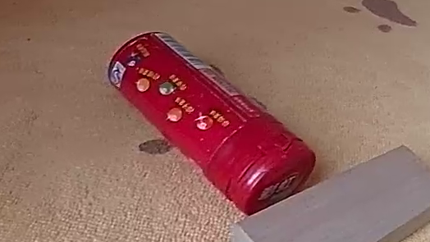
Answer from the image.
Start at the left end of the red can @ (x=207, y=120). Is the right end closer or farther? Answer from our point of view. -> Closer
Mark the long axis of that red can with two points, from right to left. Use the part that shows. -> (x=291, y=197) and (x=122, y=44)
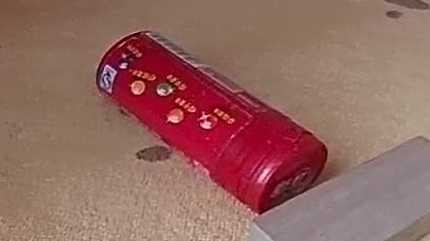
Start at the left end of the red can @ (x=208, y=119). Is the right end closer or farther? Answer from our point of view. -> Closer
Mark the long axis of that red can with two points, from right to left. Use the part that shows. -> (x=305, y=194) and (x=109, y=46)
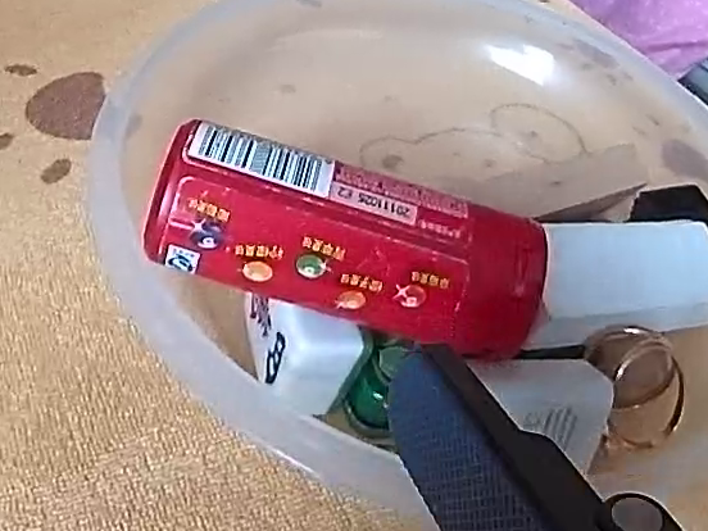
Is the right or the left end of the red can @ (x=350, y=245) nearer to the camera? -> The left end
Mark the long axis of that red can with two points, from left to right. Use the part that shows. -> (x=157, y=182) and (x=541, y=305)
